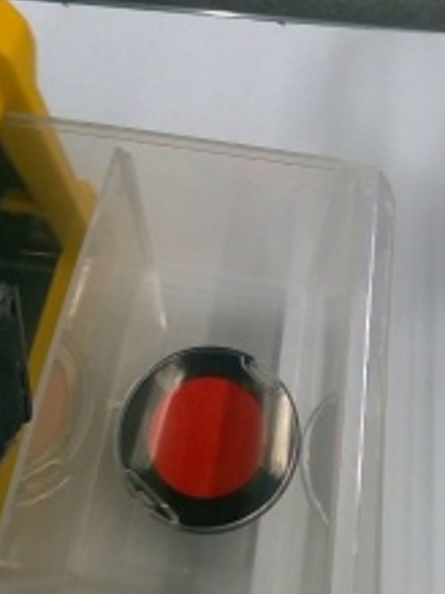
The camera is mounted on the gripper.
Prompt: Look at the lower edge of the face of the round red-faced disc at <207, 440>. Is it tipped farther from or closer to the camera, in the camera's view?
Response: closer

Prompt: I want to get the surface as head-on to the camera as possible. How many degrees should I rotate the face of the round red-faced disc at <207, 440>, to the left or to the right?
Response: turn it right by 4 degrees

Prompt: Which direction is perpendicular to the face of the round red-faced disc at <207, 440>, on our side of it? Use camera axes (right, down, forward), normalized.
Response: x=-0.05, y=-0.43, z=-0.90

